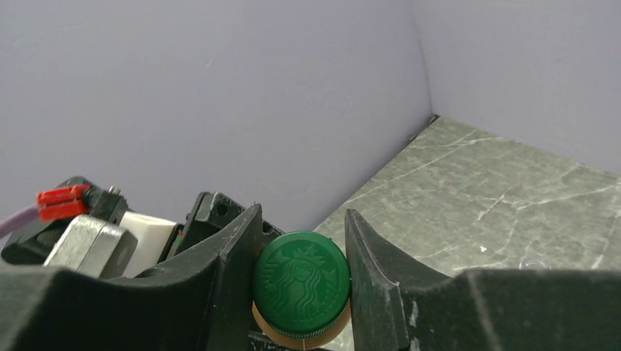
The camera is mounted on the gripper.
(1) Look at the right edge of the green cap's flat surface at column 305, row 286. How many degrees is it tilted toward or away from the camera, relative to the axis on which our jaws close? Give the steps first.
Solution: Normal (right, down, forward): [-0.10, -0.38, -0.92]
Line between the fingertips: [1.00, 0.00, -0.02]
Result: 4° toward.
